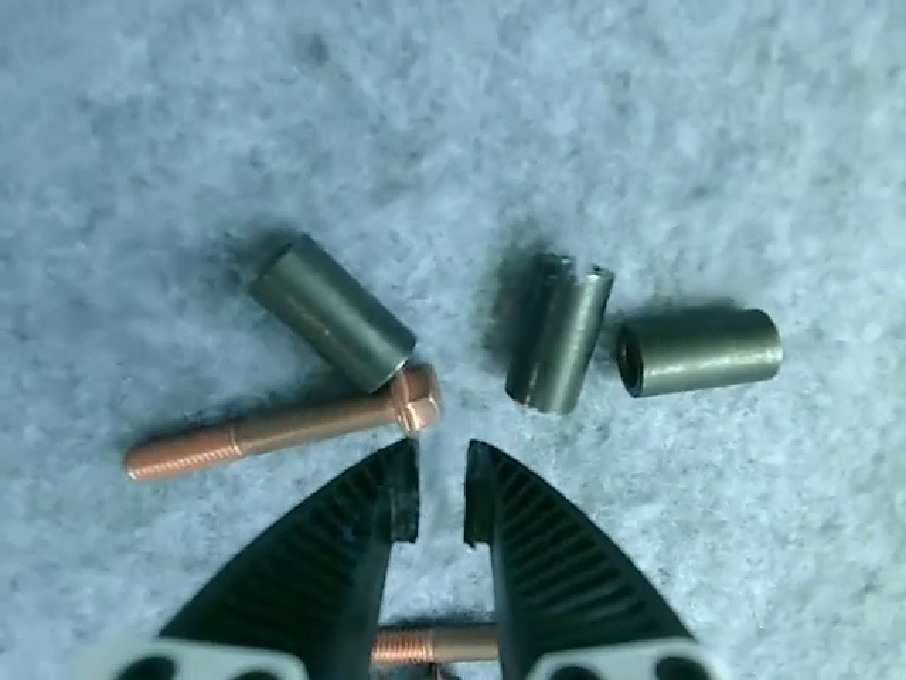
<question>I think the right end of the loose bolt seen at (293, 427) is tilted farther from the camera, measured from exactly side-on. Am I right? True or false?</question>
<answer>false</answer>
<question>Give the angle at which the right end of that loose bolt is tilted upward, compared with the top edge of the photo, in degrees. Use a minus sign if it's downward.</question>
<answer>13</answer>
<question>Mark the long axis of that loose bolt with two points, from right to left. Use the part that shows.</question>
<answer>(440, 394) and (123, 465)</answer>
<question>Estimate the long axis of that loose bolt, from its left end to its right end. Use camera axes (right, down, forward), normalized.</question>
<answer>[0.97, -0.22, -0.12]</answer>
